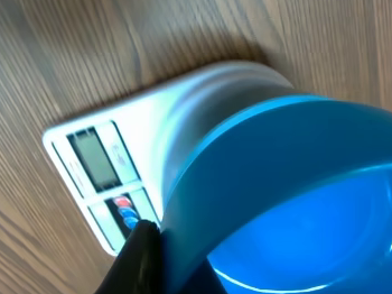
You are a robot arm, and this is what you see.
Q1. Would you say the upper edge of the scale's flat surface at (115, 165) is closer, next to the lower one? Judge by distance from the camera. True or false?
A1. True.

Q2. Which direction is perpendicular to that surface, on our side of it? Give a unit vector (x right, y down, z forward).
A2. (0.21, 0.52, -0.83)

